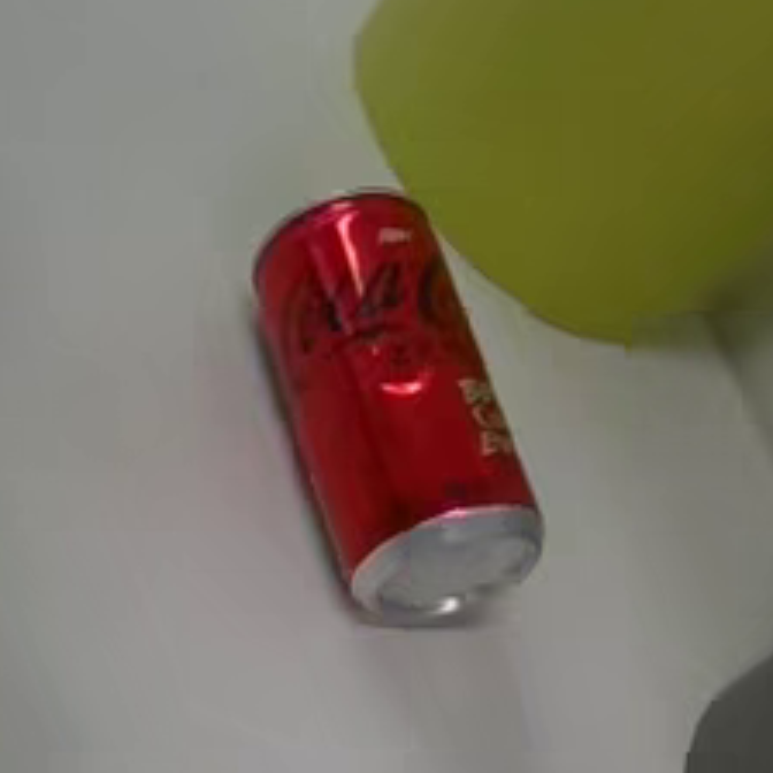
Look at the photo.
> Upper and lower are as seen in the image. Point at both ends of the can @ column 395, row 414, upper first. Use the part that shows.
column 322, row 203 and column 463, row 612
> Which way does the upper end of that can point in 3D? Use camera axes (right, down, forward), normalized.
[-0.30, -0.82, 0.48]
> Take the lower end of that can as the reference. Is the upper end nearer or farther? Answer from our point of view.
farther
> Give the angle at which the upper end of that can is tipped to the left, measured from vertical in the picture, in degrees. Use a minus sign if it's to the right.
19
